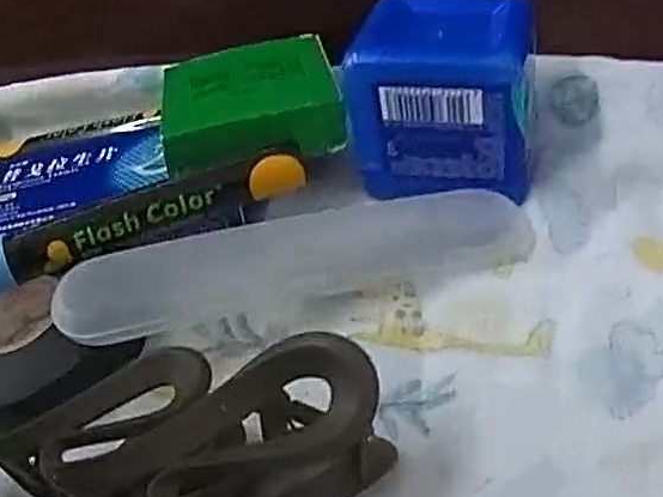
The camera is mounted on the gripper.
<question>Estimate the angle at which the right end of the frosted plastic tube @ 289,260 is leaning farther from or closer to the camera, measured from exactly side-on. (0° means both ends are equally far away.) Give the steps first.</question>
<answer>Ends: right 531,217; left 52,314
Axis, left to right (right, down, forward): x=0.96, y=-0.18, z=0.23
Result: Farther by 11 deg.</answer>
